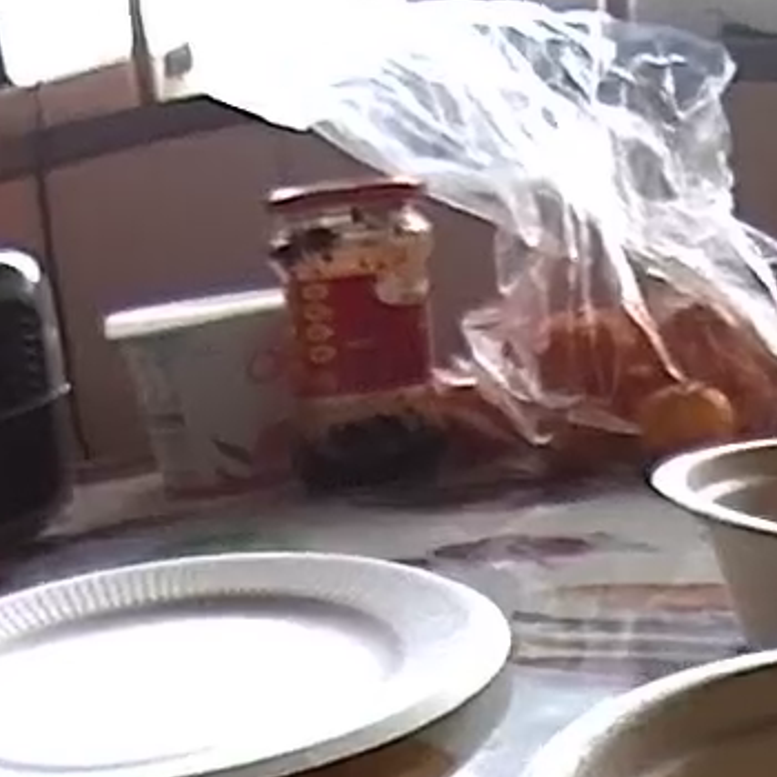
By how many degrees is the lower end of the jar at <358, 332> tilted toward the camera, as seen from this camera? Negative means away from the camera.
-4
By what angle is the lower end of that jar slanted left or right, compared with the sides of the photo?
Right by 1 deg
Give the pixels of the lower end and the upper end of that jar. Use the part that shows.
<363, 485> and <355, 180>
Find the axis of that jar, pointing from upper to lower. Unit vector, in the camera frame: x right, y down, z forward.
[0.04, 0.99, 0.11]
